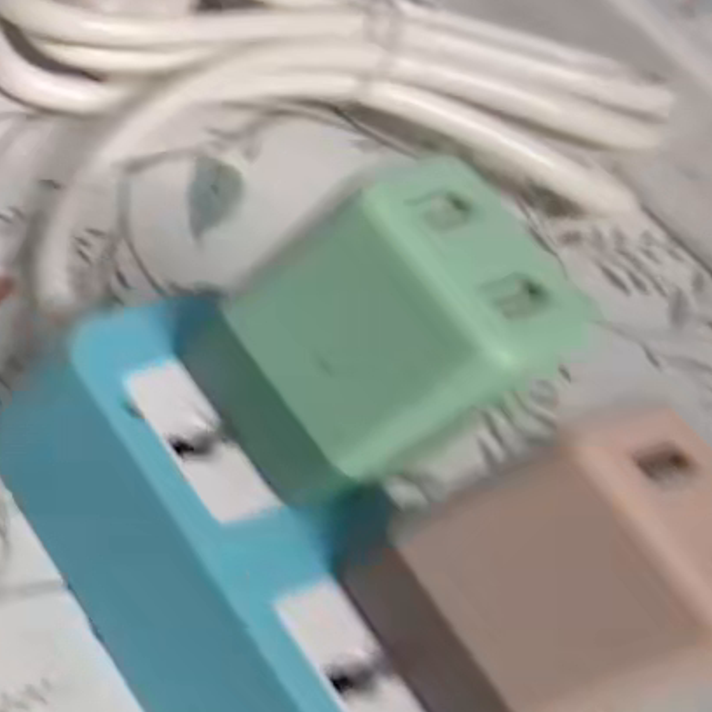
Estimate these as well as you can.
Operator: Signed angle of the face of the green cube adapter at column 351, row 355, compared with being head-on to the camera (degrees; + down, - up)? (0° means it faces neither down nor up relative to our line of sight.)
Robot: 14
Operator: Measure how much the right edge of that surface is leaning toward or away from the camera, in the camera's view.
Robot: toward by 33 degrees
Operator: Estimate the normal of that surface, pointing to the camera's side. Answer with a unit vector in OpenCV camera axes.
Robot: x=-0.53, y=0.21, z=-0.82
